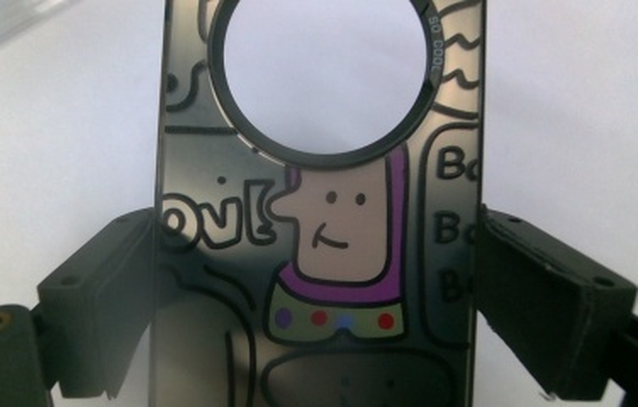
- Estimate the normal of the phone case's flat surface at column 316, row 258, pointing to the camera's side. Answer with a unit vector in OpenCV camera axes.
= (0.09, 0.02, -1.00)
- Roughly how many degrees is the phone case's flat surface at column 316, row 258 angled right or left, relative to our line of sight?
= right by 5 deg
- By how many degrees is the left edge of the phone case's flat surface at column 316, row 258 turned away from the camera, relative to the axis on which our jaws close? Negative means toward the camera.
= 1
